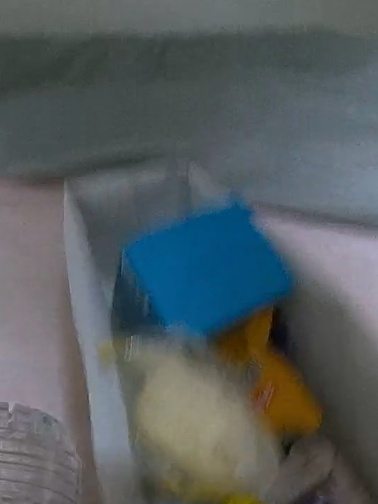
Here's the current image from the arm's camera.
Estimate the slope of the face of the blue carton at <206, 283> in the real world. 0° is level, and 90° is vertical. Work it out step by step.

Normal (right, down, forward): (0.23, -0.70, -0.67)
Up: (0.05, -0.88, -0.48)
Result: 18°

